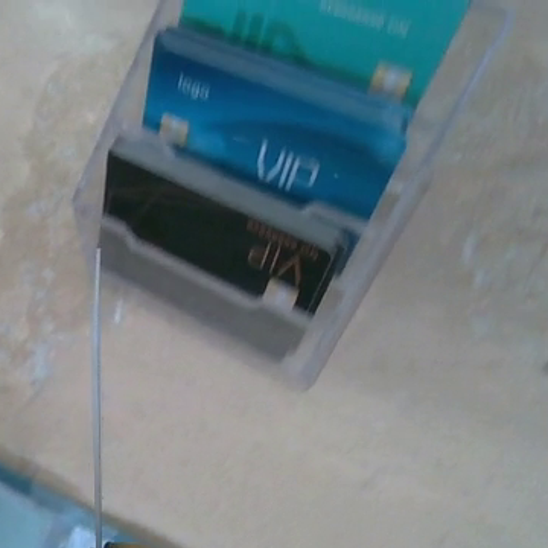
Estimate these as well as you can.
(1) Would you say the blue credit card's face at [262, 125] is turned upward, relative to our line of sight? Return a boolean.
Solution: False
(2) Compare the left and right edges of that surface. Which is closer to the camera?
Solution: The right edge
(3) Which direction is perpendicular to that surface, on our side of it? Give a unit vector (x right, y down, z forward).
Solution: [-0.34, 0.42, -0.84]
